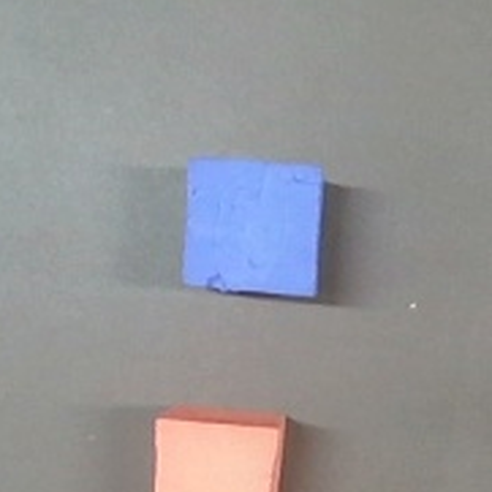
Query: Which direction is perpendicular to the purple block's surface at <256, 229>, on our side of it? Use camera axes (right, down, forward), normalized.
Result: (-0.04, 0.01, -1.00)
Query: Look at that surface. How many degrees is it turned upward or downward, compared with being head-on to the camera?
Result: 1 deg upward
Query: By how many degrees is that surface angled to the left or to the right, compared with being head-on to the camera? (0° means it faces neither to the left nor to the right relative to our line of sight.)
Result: 2 deg to the left
